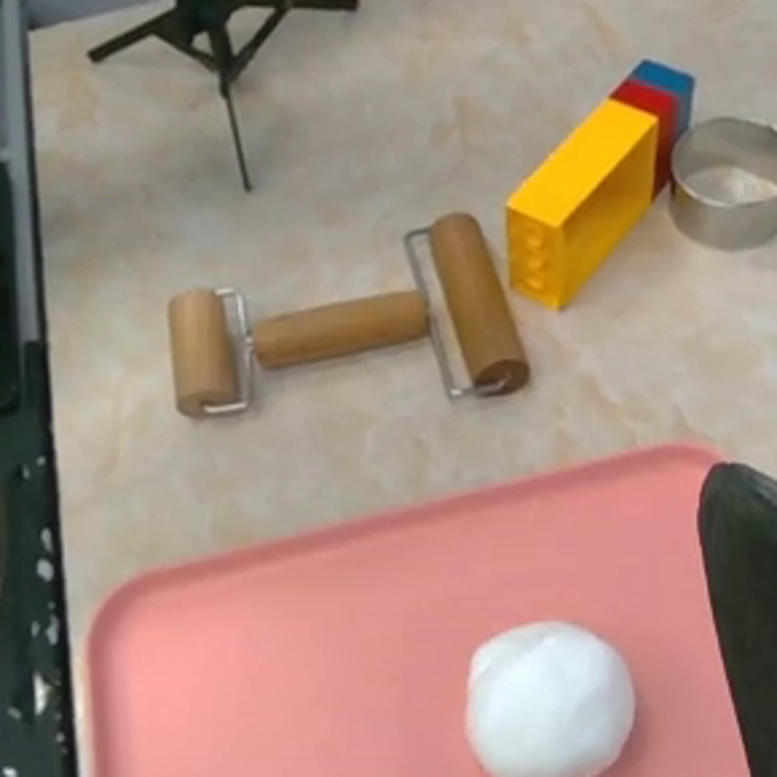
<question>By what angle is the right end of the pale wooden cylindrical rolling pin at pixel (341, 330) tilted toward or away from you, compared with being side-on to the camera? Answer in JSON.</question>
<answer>{"direction": "away", "degrees": 3}</answer>
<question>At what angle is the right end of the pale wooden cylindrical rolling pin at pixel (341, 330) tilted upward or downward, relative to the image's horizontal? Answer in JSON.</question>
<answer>{"direction": "up", "degrees": 11}</answer>
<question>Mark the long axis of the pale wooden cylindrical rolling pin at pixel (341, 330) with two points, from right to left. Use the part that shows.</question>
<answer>(426, 312) and (255, 347)</answer>
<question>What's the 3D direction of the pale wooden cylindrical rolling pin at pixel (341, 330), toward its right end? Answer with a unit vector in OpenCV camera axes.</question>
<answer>x=0.98, y=-0.20, z=0.08</answer>
